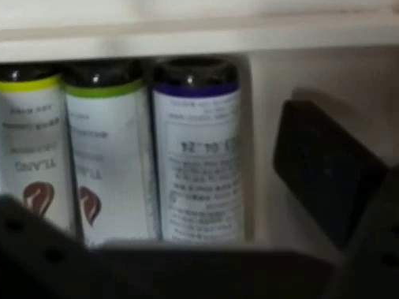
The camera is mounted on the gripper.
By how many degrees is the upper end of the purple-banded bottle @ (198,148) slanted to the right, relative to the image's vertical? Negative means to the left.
-3
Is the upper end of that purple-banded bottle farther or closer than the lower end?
closer
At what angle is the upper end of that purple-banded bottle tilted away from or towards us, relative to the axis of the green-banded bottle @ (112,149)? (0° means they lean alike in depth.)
1° away
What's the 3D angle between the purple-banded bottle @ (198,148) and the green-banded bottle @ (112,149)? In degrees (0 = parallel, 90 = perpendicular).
2°
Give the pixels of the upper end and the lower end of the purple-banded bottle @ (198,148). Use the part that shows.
(193,57) and (203,244)
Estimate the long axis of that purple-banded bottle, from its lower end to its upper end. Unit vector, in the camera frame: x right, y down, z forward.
[-0.03, -0.94, -0.35]
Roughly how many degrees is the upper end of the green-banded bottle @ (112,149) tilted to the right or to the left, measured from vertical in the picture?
7° left
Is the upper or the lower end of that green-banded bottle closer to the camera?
upper
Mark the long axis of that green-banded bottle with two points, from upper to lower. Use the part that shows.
(101,61) and (123,242)
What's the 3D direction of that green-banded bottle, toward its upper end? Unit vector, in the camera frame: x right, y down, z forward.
[-0.06, -0.93, -0.36]
